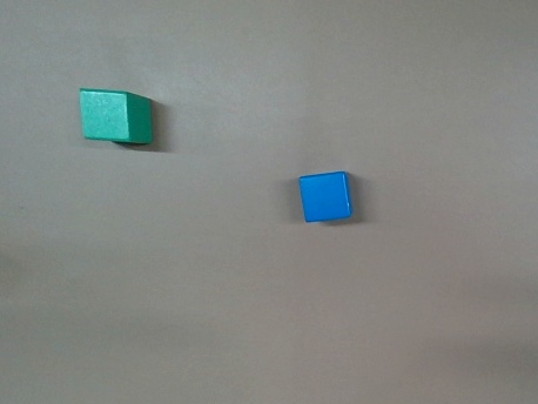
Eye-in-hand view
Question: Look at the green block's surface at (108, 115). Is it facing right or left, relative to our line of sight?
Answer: Left.

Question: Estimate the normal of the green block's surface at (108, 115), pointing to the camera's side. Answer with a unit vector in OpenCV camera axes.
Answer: [-0.20, 0.07, -0.98]

